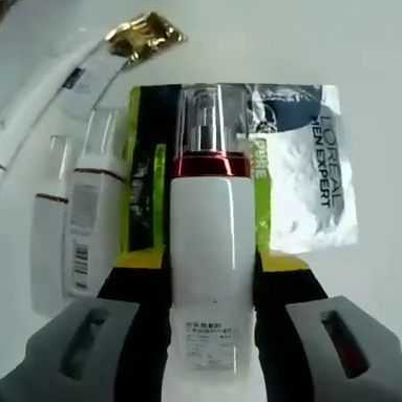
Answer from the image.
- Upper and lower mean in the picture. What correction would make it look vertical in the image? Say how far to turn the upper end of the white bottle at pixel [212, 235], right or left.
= 0 degrees
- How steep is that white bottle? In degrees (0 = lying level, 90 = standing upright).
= 4 degrees
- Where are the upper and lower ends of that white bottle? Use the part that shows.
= [212, 85] and [212, 380]
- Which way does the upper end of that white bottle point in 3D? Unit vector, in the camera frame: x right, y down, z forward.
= x=0.02, y=-0.98, z=0.18
